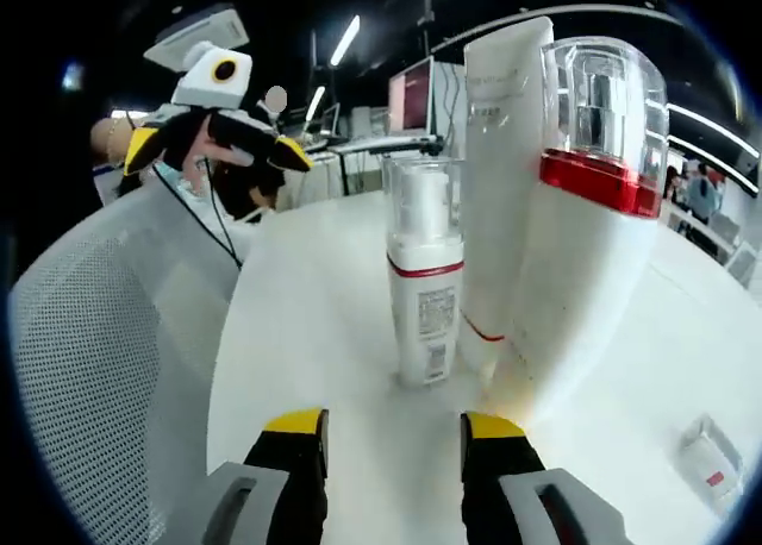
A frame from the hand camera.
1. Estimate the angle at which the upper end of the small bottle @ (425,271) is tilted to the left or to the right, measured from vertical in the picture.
2° to the left
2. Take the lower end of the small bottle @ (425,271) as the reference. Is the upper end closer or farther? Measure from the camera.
Closer
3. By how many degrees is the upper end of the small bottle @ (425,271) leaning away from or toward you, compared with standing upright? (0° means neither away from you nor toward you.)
6° away from me
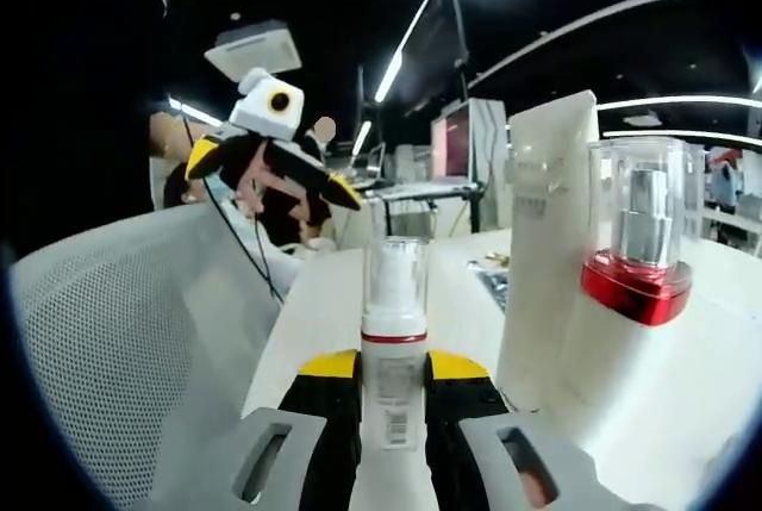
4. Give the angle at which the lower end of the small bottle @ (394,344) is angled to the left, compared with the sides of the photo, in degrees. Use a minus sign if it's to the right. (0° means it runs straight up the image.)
0
